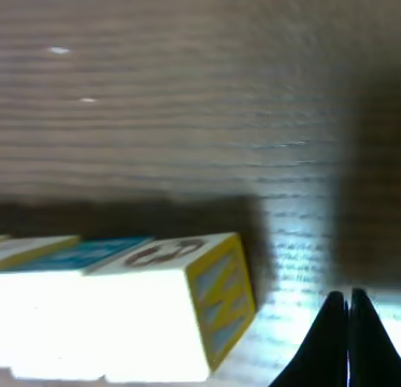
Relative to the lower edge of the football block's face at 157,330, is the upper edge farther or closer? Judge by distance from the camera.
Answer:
Closer.
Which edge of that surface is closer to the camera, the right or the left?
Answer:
Right.
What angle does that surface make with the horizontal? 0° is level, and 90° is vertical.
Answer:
3°.
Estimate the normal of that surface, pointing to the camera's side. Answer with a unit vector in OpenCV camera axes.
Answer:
x=-0.49, y=0.18, z=-0.85
